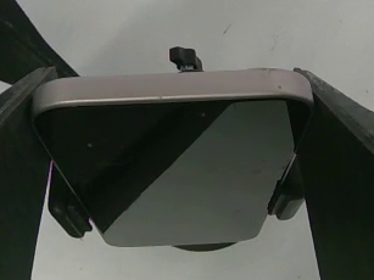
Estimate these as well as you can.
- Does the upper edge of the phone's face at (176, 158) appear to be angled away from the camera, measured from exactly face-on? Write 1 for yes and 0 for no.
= 0
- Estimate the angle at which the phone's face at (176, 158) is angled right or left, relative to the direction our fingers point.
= 3° right
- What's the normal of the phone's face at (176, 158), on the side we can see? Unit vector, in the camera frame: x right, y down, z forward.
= x=0.06, y=0.89, z=-0.45
